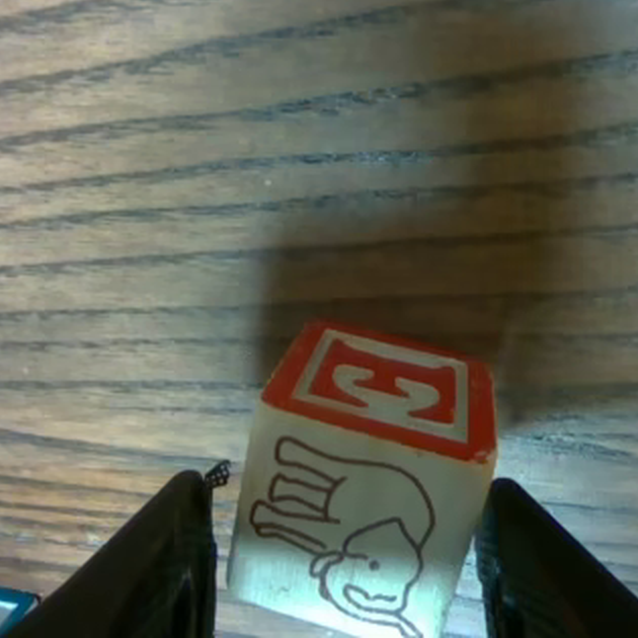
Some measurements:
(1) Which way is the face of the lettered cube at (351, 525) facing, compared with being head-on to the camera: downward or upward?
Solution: down
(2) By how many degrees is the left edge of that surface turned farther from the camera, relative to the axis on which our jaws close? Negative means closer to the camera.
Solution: 8
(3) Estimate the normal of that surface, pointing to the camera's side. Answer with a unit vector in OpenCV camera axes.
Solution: (-0.21, 0.34, -0.92)
